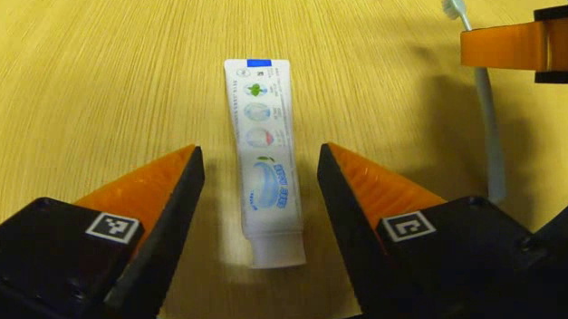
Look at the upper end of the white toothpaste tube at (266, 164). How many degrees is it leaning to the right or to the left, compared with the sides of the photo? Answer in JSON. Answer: {"direction": "left", "degrees": 5}
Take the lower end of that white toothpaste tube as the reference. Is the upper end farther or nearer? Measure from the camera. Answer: farther
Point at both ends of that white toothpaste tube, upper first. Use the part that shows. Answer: (257, 58) and (277, 267)
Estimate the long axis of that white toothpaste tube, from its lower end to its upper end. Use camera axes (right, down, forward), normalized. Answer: (-0.10, -0.97, 0.22)
